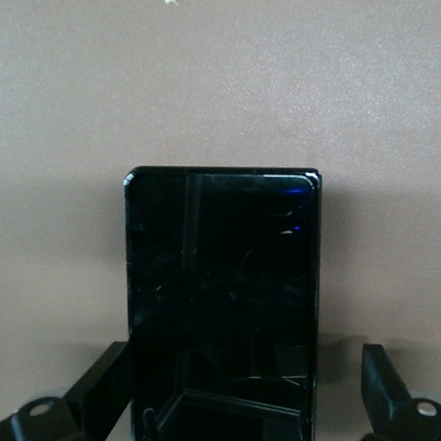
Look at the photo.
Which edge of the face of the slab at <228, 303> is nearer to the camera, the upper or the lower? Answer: The upper edge
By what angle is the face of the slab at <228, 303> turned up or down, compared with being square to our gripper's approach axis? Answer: Down by 1 degree
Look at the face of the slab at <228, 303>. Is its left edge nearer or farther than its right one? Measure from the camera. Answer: Farther
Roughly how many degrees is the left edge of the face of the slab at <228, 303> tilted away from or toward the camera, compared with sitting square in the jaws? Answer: Away from the camera by 4 degrees
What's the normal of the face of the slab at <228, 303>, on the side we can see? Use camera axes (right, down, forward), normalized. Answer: [-0.20, 0.15, -0.97]
